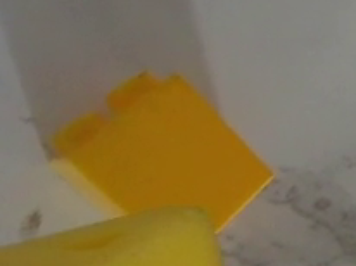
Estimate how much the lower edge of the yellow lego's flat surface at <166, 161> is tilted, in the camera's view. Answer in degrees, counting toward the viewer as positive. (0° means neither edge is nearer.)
0

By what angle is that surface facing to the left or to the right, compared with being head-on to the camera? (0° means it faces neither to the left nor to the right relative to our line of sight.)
11° right

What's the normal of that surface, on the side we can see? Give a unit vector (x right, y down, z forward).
x=0.20, y=-0.03, z=-0.98

